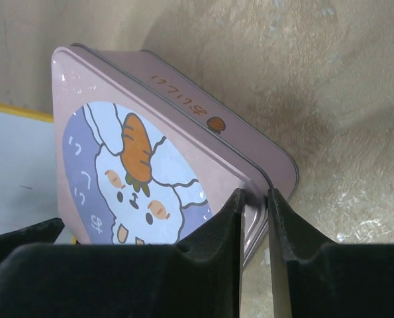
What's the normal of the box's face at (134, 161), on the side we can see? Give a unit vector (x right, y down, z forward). x=-0.65, y=0.33, z=-0.69
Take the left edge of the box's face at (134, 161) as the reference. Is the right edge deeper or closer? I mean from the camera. closer
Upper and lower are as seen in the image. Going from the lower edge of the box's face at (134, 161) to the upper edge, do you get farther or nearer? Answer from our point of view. nearer
